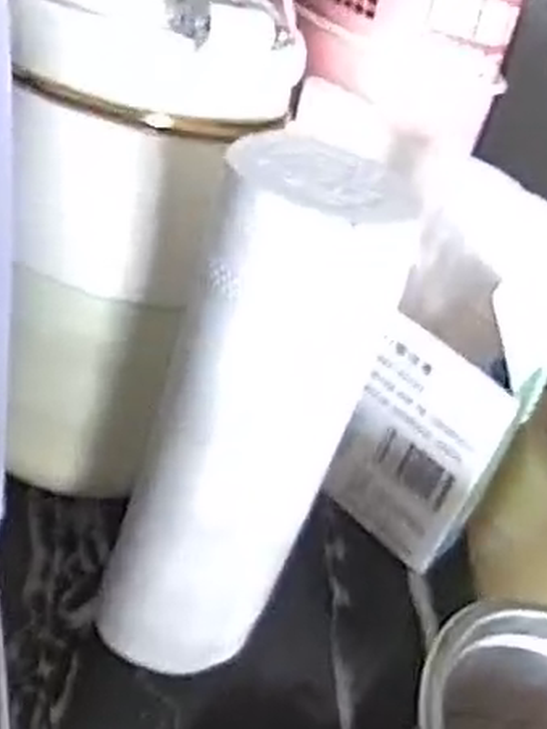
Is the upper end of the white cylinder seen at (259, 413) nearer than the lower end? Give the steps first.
Ends: upper (341, 147); lower (152, 672)
Axis, lower to upper (right, down, forward): x=0.31, y=-0.82, z=-0.48
Result: Yes.

